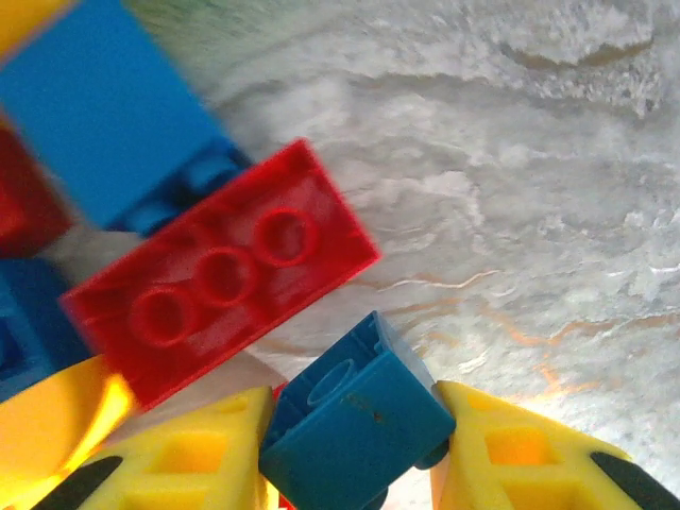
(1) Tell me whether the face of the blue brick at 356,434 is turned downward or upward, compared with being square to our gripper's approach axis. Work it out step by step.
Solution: Normal (right, down, forward): (0.05, 0.06, -1.00)
Fingers: (0.02, -0.43, 0.90)
Result: Up.
